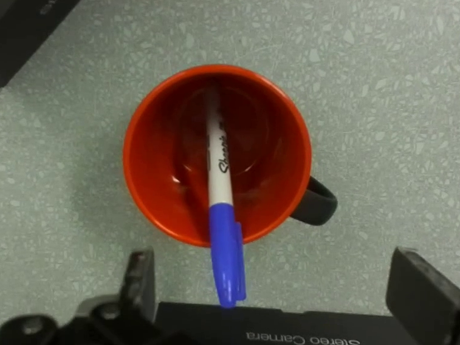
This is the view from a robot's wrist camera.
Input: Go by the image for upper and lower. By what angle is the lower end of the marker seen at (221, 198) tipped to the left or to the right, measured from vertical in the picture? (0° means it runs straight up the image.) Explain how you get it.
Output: Ends: lower (231, 307); upper (211, 87)
Result: Right by 5 deg.
